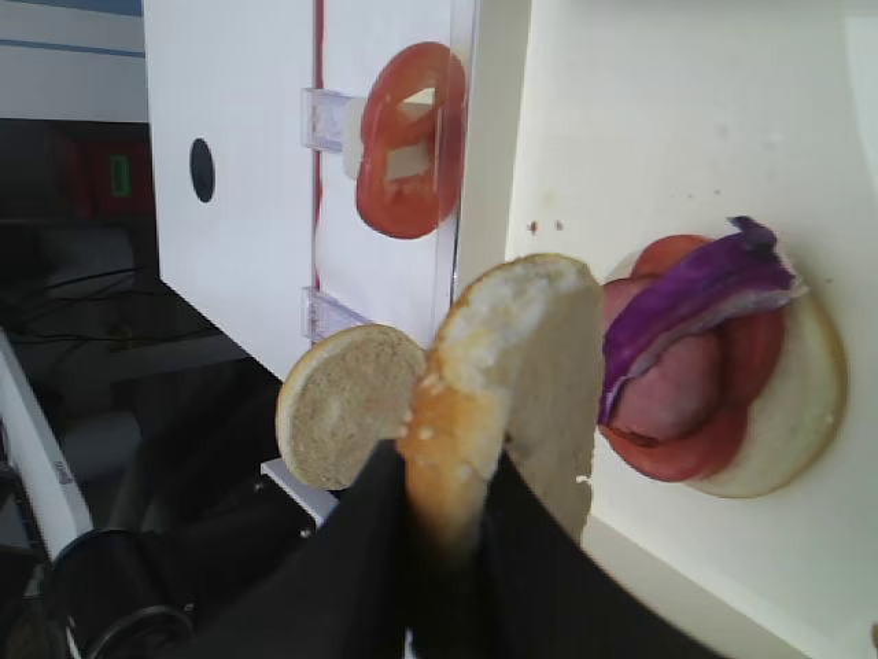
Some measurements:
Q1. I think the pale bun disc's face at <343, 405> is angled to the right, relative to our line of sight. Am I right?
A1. yes

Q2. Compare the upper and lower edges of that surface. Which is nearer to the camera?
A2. the upper edge

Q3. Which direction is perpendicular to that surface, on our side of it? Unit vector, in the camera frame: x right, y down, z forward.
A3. x=0.58, y=0.29, z=-0.76

